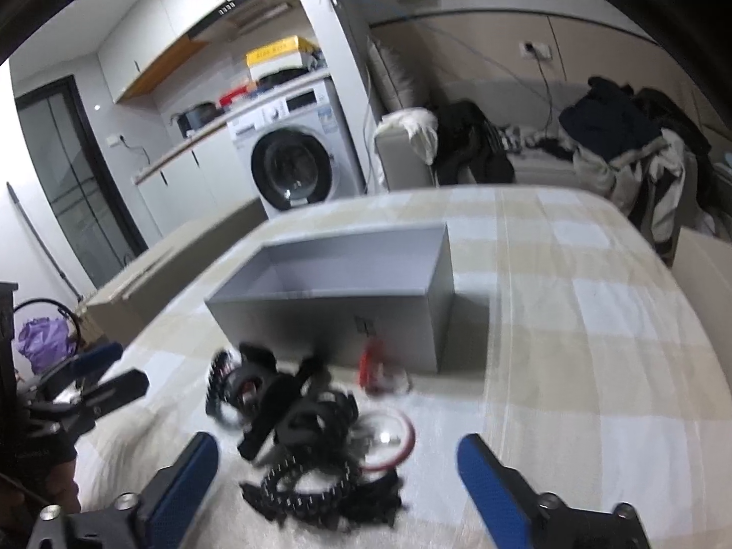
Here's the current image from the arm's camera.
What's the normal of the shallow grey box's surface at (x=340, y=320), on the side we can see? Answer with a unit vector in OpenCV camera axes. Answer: [-0.32, 0.50, -0.80]
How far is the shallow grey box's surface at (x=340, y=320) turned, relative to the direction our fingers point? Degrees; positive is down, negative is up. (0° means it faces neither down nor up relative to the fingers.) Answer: 32
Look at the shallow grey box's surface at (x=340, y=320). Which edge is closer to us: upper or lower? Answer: the upper edge
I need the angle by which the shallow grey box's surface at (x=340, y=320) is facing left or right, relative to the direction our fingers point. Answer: 26° left
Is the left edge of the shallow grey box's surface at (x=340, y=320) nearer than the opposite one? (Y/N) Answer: N
